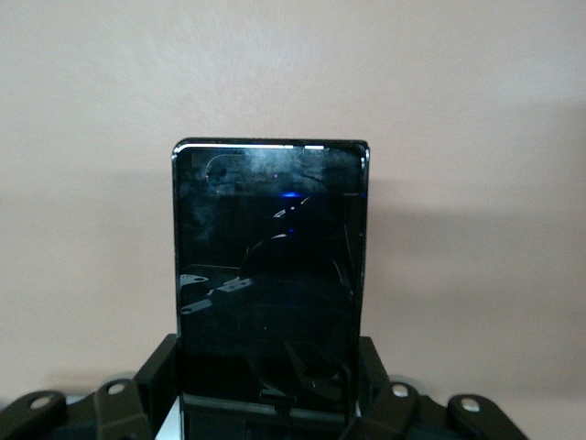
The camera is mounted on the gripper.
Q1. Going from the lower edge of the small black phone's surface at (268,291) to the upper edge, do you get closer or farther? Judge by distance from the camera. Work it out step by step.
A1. Normal (right, down, forward): x=-0.05, y=0.13, z=-0.99
Result: closer

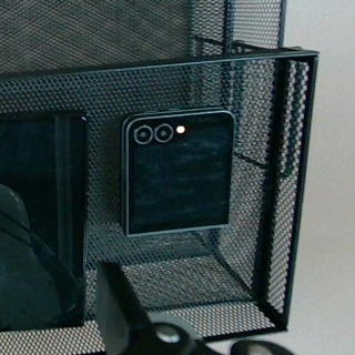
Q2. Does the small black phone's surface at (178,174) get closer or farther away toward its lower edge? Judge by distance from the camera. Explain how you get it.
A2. Normal (right, down, forward): x=0.41, y=0.38, z=-0.83
Result: farther away

